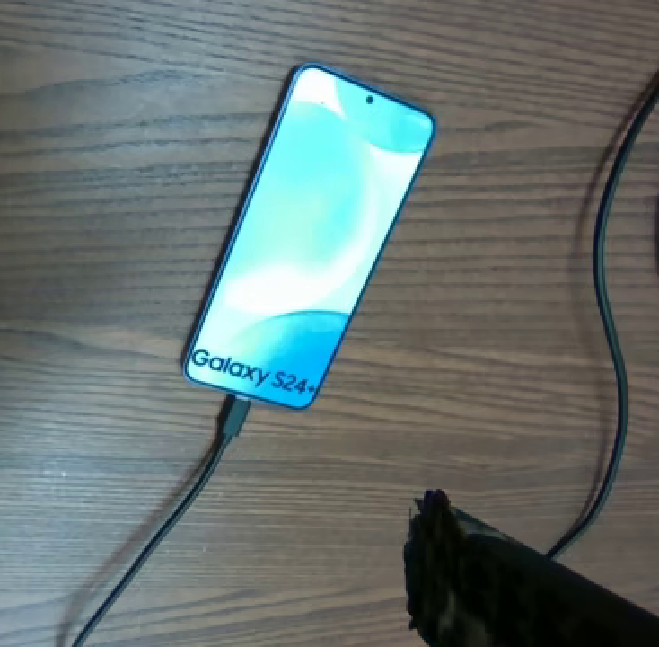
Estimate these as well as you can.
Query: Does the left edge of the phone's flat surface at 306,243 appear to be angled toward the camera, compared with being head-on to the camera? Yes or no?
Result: yes
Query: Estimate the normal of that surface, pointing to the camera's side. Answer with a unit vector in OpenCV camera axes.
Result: (0.39, 0.30, -0.87)
